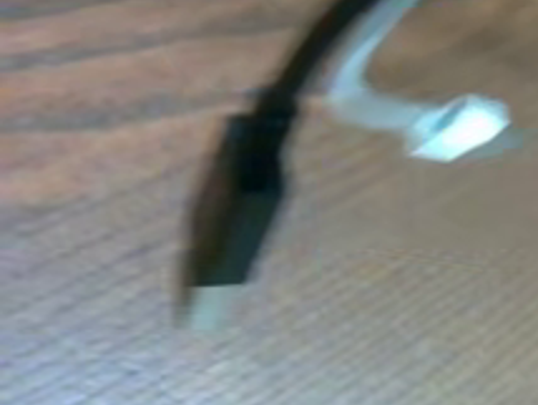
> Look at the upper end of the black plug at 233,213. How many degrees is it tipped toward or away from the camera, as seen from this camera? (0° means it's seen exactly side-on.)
0 degrees
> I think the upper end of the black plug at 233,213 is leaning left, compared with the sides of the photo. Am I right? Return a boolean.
False
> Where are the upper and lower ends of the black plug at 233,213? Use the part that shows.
265,106 and 198,328
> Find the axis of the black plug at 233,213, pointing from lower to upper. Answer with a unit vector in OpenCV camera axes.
[0.20, -0.98, 0.01]
